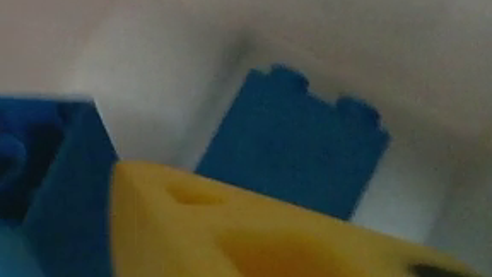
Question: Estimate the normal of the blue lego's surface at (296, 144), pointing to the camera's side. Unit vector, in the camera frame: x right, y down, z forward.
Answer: x=0.00, y=-0.21, z=-0.98

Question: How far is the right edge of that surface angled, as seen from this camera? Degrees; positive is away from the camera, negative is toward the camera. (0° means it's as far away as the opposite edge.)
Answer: 3

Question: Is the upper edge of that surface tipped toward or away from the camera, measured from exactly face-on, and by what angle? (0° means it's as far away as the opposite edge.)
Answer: Away from the camera by 12°.

